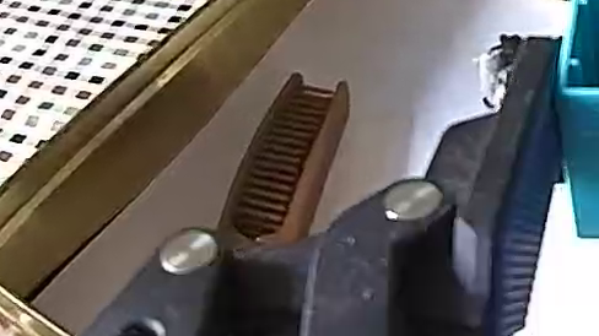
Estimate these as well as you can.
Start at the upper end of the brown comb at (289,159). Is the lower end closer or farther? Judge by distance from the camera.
Closer.
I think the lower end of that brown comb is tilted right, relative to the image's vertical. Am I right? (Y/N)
N
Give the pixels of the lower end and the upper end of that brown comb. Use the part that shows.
(256,246) and (325,73)
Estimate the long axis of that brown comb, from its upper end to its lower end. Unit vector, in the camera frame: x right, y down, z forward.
[-0.26, 0.63, -0.73]
